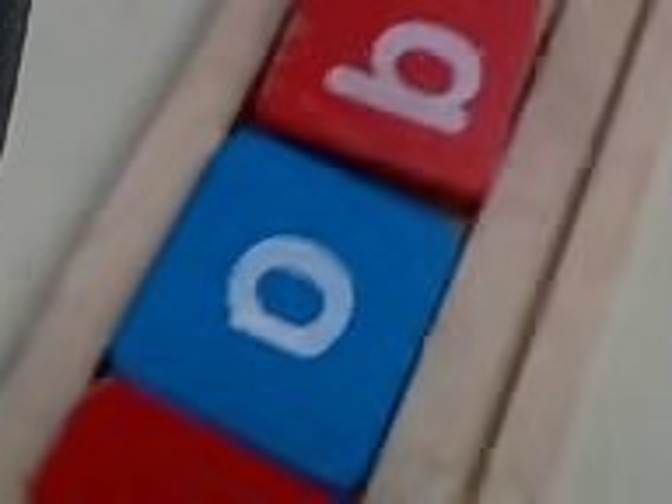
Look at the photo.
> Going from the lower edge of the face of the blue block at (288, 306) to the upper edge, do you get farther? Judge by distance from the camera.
Yes
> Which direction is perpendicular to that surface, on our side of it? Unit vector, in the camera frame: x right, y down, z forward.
x=0.07, y=-0.32, z=-0.94
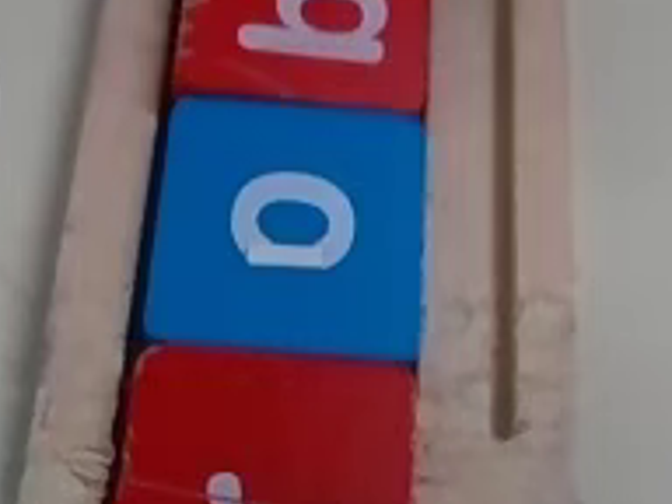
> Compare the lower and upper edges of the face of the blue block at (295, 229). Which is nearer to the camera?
The lower edge
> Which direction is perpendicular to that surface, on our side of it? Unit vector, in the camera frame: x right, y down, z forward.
x=0.12, y=-0.38, z=-0.92
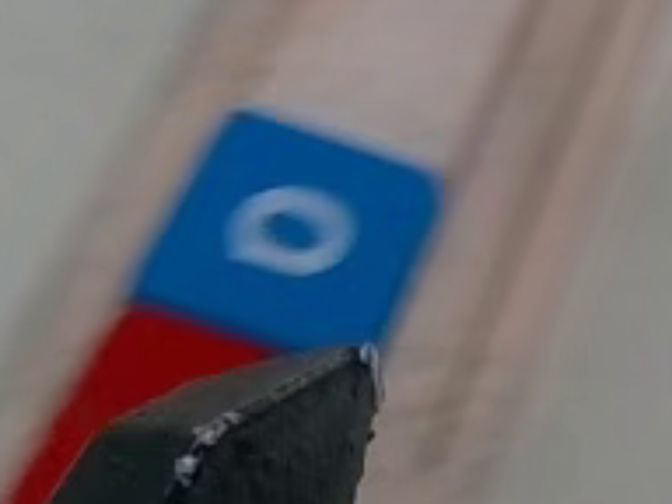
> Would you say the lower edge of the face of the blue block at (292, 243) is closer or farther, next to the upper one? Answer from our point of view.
Closer
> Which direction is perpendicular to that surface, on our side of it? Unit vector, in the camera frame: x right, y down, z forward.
x=-0.07, y=-0.47, z=-0.88
